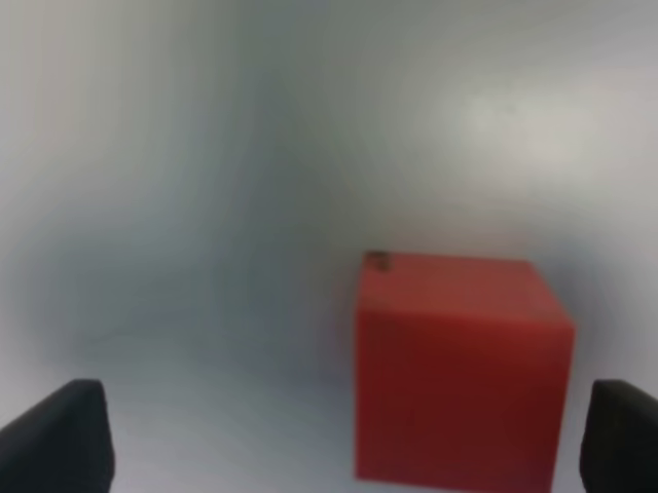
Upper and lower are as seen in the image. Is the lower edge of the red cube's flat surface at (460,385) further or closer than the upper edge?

further

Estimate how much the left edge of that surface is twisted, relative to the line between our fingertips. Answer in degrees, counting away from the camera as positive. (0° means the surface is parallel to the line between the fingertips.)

10

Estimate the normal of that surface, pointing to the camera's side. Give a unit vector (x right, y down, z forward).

[-0.17, 0.27, -0.95]

